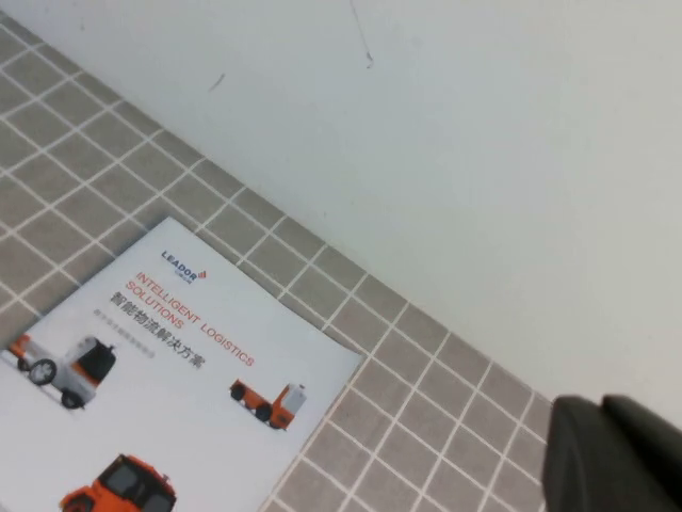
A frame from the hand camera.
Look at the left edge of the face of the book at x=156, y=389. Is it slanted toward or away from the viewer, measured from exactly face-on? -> Toward the viewer
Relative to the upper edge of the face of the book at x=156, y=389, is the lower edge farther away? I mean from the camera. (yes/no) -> No
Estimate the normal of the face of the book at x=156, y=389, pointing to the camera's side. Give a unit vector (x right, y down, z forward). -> [0.37, -0.56, -0.74]
